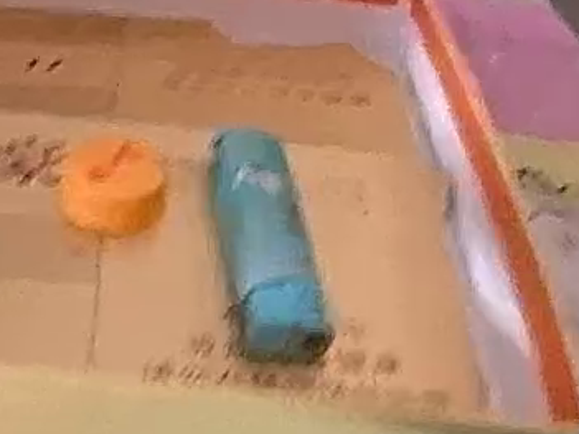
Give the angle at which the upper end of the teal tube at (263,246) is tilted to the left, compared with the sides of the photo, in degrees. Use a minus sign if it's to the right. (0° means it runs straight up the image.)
10
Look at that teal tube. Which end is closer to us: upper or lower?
lower
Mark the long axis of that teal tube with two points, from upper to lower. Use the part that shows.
(239,126) and (283,367)
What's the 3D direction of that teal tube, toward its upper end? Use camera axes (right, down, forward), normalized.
(-0.14, -0.65, 0.74)
